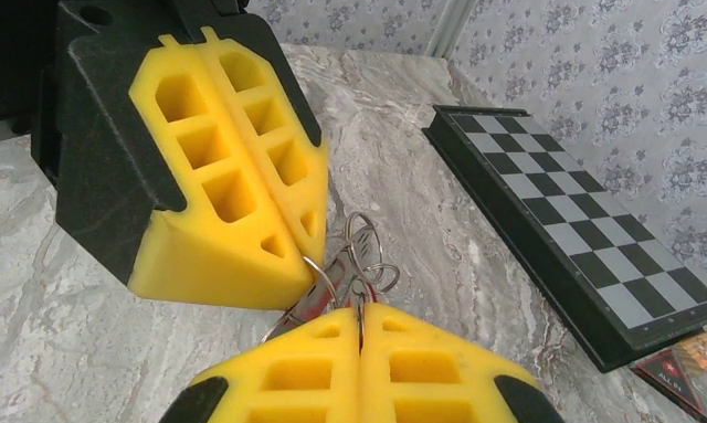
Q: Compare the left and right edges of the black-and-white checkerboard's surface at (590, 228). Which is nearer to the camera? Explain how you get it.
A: Normal (right, down, forward): x=0.29, y=-0.68, z=-0.68
Result: left
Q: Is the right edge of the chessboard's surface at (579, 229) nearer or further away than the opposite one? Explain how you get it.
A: Normal (right, down, forward): x=0.29, y=-0.68, z=-0.68
Result: further away
